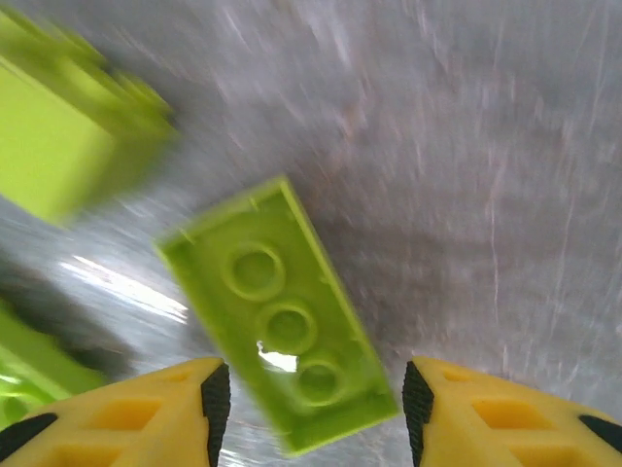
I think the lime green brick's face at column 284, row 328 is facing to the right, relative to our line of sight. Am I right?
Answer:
No.
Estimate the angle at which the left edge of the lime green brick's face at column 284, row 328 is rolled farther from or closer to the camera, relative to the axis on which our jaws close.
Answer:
Farther by 4 degrees.
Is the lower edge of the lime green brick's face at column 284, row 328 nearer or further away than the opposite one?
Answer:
Further away.
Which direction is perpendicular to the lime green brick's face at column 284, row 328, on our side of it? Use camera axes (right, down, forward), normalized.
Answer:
x=-0.08, y=0.27, z=-0.96
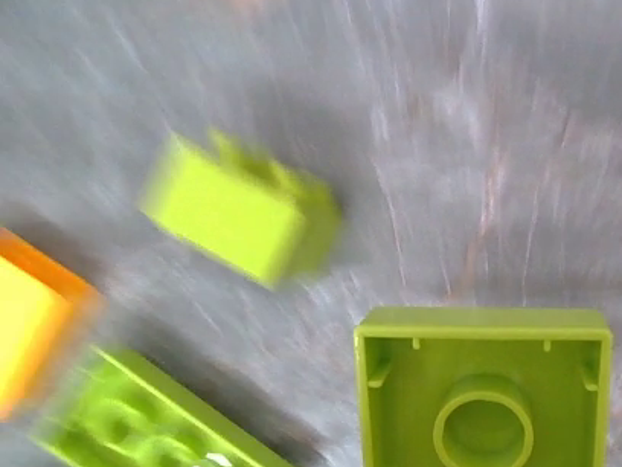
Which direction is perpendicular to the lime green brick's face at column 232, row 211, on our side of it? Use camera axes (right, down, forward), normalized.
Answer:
x=-0.35, y=-0.04, z=-0.94
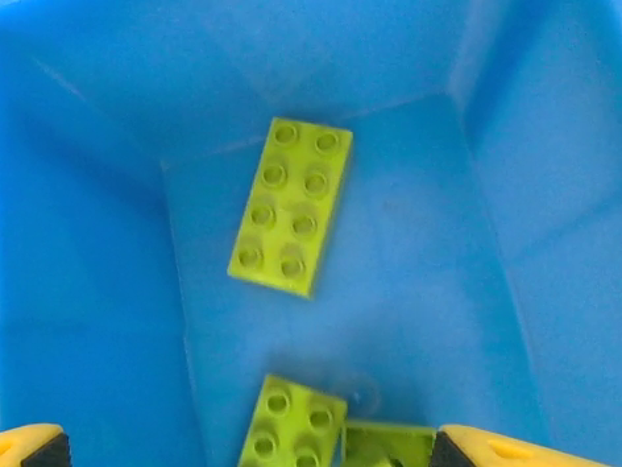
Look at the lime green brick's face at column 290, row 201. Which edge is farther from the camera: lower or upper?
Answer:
Upper.
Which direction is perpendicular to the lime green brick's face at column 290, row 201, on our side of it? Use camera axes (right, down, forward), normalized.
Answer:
x=-0.09, y=-0.20, z=-0.97
